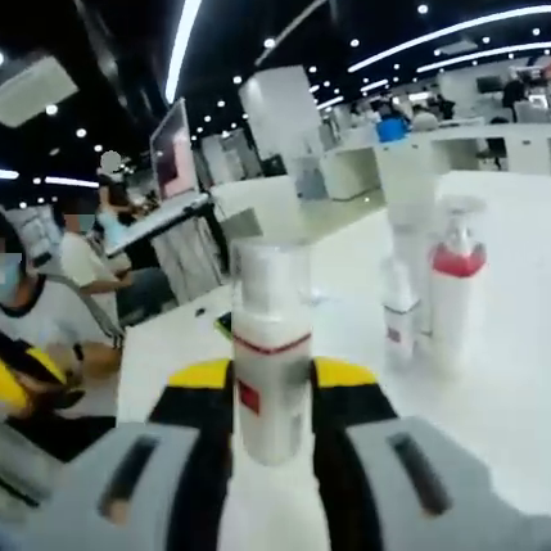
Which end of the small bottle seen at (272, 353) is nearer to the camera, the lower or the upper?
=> upper
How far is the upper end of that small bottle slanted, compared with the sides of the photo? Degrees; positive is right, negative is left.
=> 0
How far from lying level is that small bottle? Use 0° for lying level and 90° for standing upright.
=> 67°
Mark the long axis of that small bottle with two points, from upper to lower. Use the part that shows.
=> (273, 239) and (271, 464)
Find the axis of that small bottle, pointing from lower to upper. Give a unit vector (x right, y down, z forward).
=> (0.01, -0.98, -0.21)
